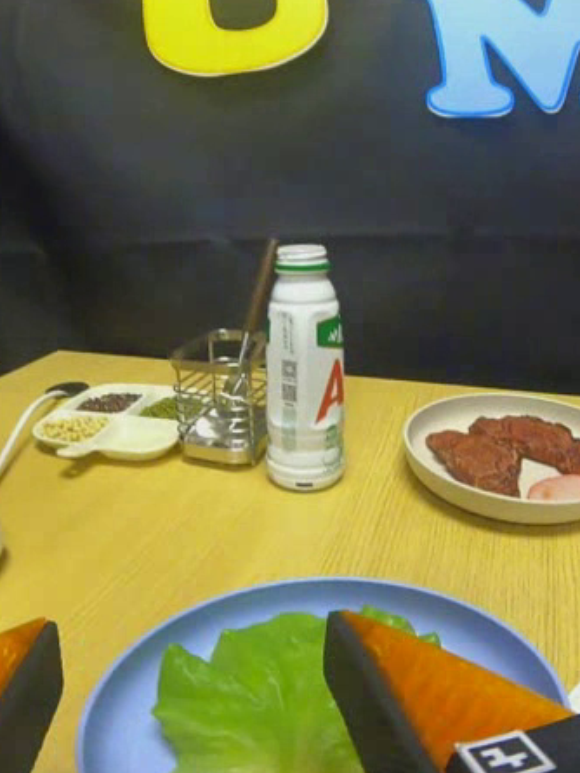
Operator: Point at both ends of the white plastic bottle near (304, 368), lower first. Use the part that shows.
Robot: (299, 492) and (304, 243)
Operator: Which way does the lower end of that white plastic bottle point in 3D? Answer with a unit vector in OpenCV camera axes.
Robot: (-0.02, 0.96, 0.27)
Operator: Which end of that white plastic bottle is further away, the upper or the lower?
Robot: lower
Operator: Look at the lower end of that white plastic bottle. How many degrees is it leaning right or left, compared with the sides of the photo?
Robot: 1° left
